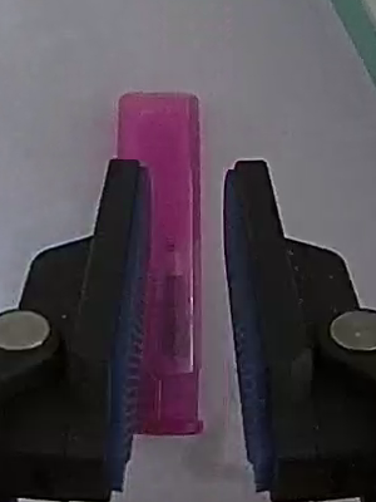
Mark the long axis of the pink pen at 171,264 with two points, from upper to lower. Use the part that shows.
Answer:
171,92 and 172,435
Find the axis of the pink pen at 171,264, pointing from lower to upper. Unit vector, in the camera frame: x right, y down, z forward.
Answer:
x=-0.01, y=-0.99, z=0.13
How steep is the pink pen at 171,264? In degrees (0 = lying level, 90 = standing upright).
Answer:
0°
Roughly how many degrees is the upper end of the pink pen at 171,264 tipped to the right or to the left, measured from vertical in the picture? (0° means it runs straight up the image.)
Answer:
0°
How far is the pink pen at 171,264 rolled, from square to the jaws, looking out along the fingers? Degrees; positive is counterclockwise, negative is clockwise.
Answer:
0
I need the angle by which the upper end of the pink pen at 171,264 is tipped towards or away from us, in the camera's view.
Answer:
Away from us by 7°
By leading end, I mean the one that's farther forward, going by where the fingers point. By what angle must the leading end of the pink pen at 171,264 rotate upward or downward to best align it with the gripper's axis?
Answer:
Turn it downward by 48°
